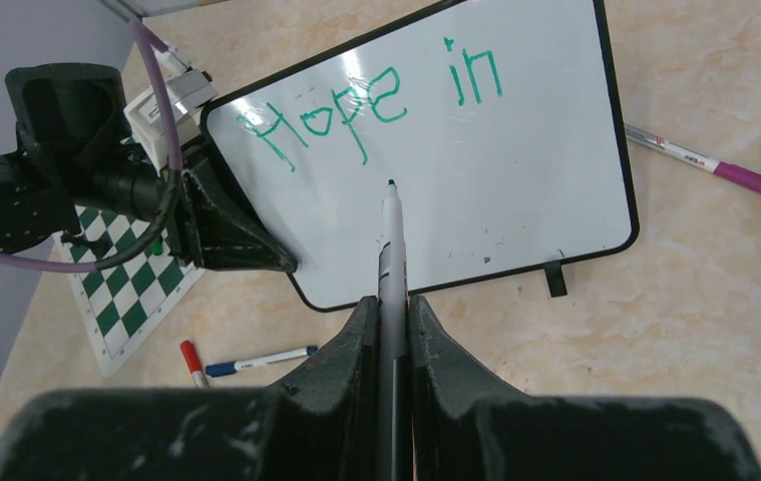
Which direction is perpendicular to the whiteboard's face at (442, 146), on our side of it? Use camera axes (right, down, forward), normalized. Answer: x=-0.25, y=0.53, z=-0.81
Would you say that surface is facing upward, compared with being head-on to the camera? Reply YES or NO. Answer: NO
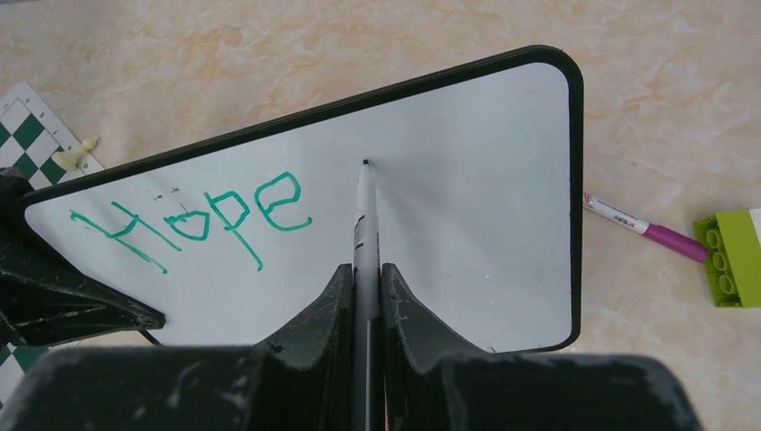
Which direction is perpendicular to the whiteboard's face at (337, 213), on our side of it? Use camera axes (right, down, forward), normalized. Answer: x=-0.01, y=0.59, z=-0.81
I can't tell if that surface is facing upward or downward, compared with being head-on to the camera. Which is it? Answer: down
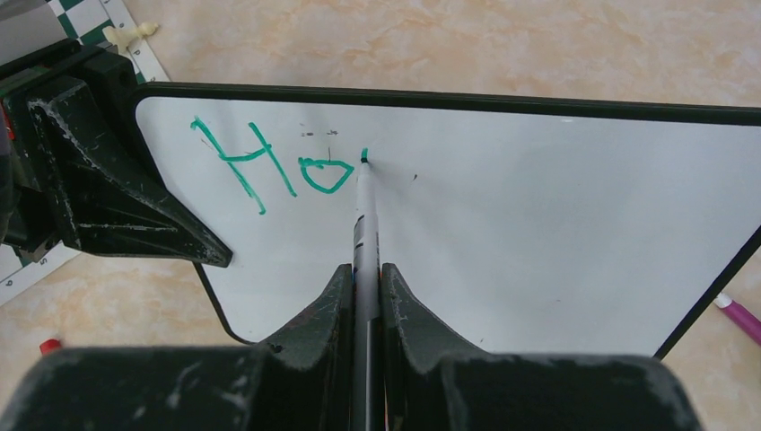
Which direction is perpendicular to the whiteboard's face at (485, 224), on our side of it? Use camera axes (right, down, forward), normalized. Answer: x=-0.14, y=0.64, z=-0.75
